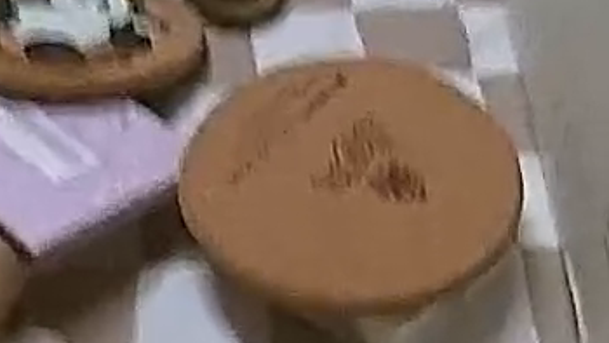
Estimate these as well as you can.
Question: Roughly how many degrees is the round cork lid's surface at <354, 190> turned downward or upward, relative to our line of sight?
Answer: up by 42 degrees

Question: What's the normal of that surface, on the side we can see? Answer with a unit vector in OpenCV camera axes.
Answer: x=-0.01, y=-0.69, z=-0.73

